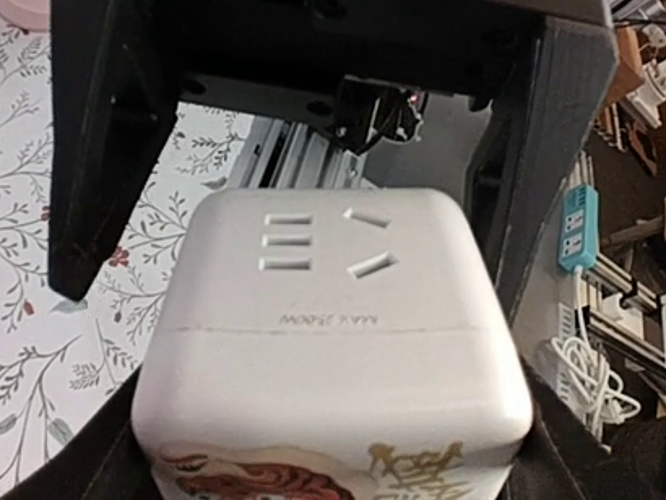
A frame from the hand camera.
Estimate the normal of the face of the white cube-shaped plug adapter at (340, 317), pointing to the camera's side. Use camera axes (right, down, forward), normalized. [0.02, -0.78, -0.62]
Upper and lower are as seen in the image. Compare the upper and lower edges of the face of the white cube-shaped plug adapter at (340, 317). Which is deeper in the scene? Upper
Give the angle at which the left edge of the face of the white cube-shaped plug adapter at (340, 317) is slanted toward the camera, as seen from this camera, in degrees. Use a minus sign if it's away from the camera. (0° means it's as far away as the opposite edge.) 3
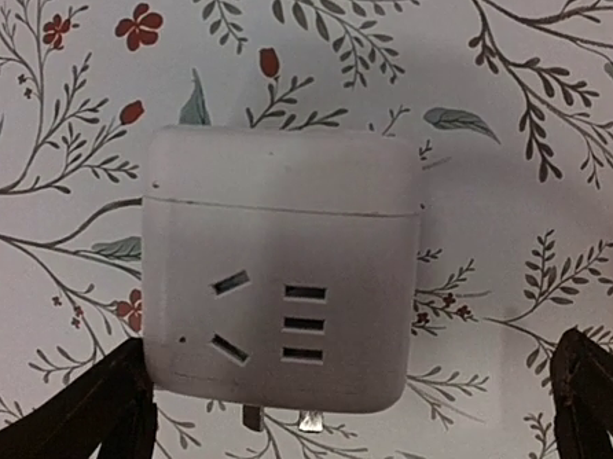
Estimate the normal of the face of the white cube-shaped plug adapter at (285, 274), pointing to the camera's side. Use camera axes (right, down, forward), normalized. [-0.06, 0.14, -0.99]
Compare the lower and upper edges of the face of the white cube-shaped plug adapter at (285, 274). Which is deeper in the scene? Lower
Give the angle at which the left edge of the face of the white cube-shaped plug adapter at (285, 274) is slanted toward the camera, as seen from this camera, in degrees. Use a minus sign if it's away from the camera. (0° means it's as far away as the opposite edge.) -6
